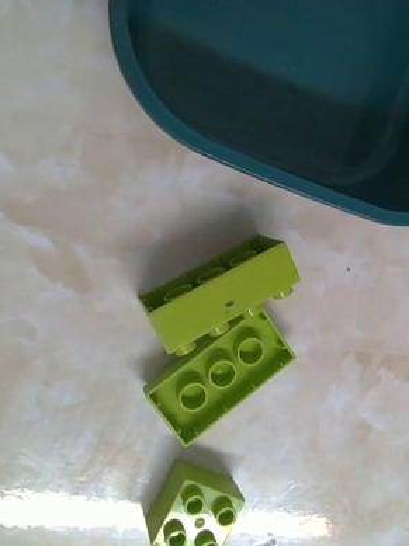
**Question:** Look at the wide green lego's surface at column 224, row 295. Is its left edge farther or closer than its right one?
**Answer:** Closer

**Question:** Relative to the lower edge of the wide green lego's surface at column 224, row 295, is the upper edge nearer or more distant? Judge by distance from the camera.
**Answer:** Nearer

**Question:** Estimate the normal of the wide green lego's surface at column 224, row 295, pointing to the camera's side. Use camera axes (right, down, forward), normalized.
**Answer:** x=0.24, y=0.15, z=-0.96

